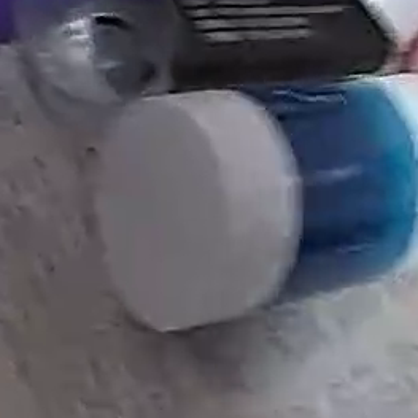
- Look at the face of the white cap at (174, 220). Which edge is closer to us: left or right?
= The right edge
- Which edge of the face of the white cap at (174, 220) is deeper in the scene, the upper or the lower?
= The lower edge
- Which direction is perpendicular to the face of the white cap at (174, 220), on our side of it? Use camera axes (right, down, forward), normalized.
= [-0.71, 0.14, -0.69]
